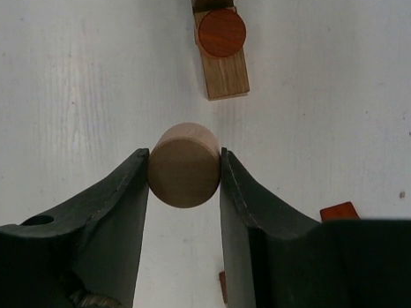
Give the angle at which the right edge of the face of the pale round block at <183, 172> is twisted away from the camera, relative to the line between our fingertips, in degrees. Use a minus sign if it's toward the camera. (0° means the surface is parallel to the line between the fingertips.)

0

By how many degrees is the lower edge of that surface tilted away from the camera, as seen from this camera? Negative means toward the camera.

19

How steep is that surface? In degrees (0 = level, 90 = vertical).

4°

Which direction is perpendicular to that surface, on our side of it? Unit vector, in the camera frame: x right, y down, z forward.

(0.02, 0.27, -0.96)

